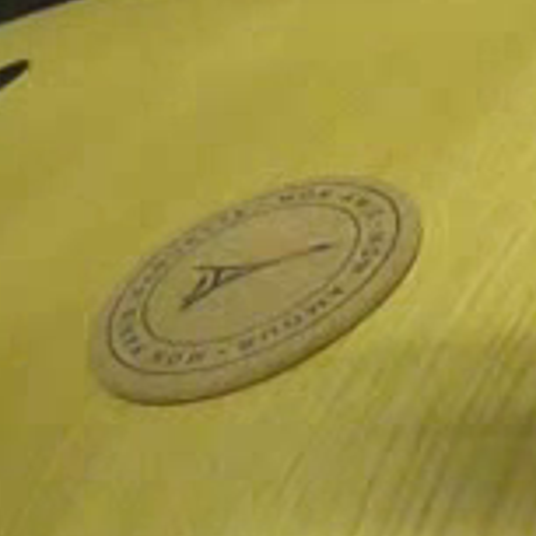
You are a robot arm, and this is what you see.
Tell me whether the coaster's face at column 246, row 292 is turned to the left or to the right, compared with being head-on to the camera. To the left
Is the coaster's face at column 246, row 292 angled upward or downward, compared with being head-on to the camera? Upward
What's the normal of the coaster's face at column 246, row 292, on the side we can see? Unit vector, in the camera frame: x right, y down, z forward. x=-0.39, y=-0.76, z=-0.52
